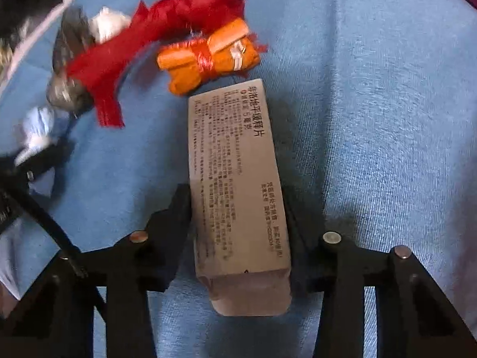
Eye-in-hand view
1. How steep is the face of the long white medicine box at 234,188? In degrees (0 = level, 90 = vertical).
4 degrees
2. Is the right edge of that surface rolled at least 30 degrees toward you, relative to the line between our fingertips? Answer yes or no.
no
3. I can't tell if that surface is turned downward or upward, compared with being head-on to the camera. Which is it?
up
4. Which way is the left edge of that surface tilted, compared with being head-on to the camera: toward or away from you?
away
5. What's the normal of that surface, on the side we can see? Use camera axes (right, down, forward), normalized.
[-0.24, -0.35, -0.91]
